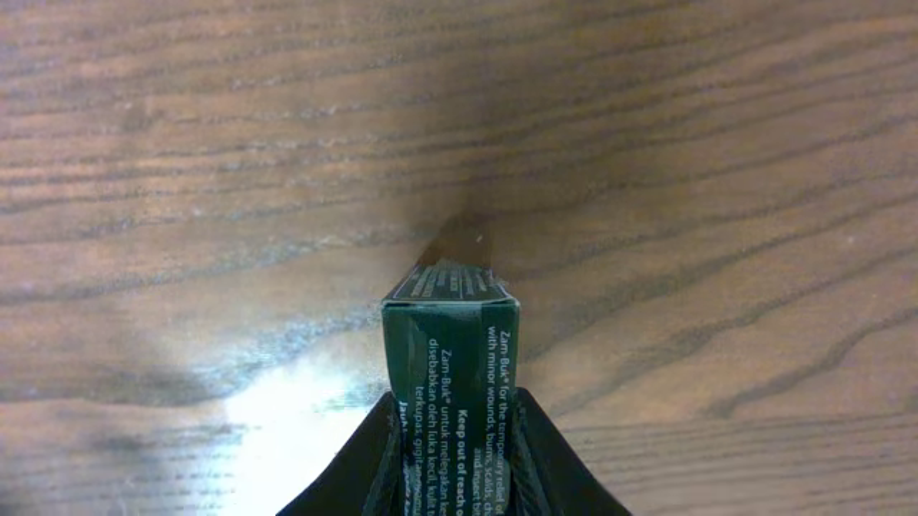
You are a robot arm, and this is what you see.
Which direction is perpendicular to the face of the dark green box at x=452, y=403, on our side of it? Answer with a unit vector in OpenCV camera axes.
(0.04, 0.12, -0.99)
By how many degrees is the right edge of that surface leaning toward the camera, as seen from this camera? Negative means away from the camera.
-1
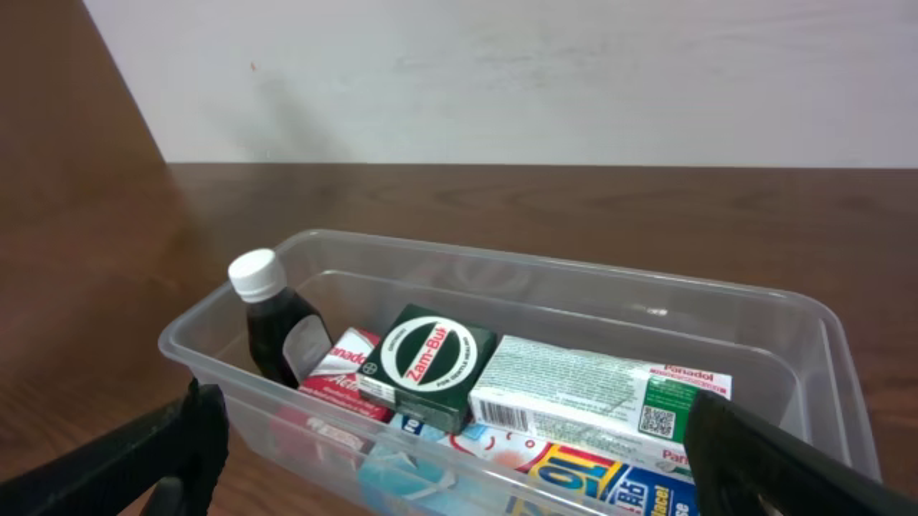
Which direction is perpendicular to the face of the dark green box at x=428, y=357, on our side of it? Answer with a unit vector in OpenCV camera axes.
(-0.05, -0.78, -0.62)
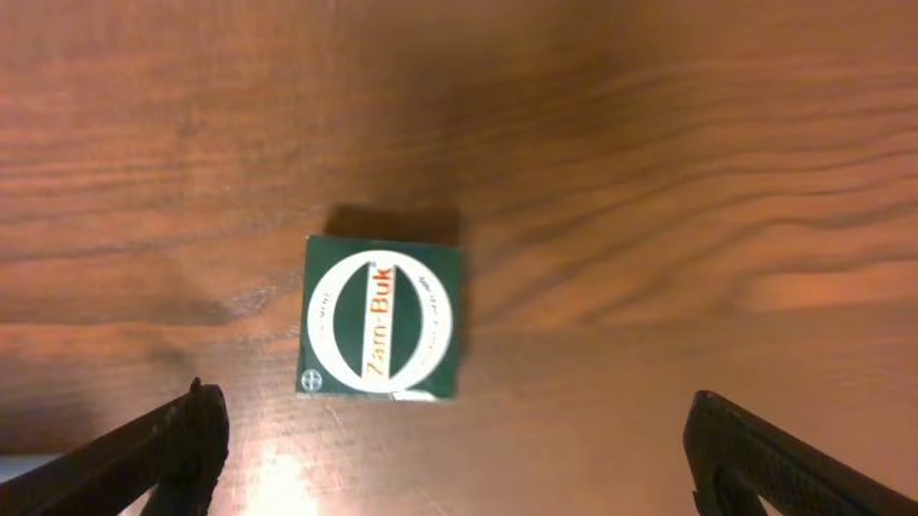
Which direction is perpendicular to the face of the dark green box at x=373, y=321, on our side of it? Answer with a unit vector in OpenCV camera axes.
(0.08, -0.04, -1.00)
